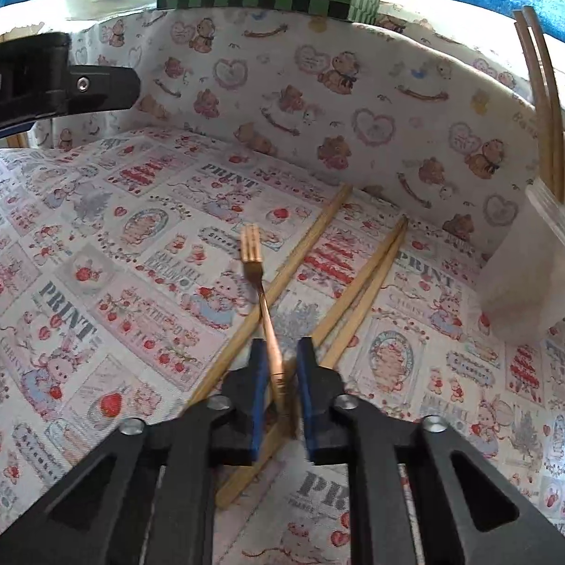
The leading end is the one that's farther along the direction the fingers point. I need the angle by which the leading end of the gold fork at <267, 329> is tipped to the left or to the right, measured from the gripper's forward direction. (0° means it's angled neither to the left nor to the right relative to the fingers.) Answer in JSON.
{"direction": "left", "degrees": 14}
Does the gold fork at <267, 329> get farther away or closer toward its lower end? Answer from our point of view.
closer
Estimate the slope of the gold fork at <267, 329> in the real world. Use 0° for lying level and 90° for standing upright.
5°
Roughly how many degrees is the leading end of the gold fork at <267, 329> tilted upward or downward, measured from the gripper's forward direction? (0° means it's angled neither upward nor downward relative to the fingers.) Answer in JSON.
{"direction": "up", "degrees": 32}
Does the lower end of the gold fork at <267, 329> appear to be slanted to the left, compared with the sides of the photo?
no
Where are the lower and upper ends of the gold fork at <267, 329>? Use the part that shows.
<290, 433> and <246, 224>
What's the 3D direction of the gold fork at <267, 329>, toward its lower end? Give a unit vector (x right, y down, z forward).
[0.21, 0.74, -0.64]
